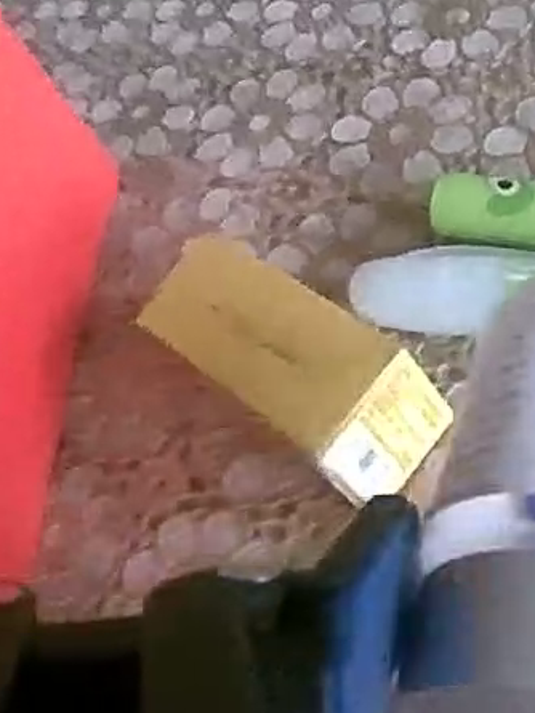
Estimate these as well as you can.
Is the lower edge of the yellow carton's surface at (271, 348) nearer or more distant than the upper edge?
nearer
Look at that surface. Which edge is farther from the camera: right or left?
left
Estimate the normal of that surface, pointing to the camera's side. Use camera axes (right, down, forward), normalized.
(-0.44, -0.48, -0.76)
